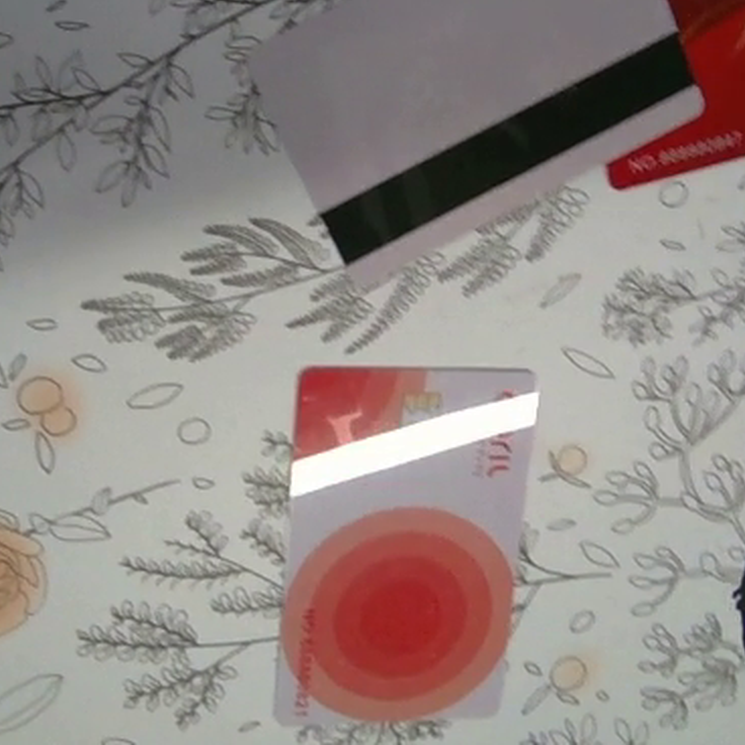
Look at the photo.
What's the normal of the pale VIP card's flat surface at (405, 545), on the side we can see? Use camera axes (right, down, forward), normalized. x=0.22, y=0.30, z=-0.93
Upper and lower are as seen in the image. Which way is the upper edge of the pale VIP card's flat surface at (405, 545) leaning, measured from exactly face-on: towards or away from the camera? towards
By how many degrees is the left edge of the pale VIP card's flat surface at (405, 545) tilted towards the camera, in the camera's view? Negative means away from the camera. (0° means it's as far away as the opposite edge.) 16
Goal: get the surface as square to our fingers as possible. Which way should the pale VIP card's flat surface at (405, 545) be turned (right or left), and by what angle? turn it 11 degrees left
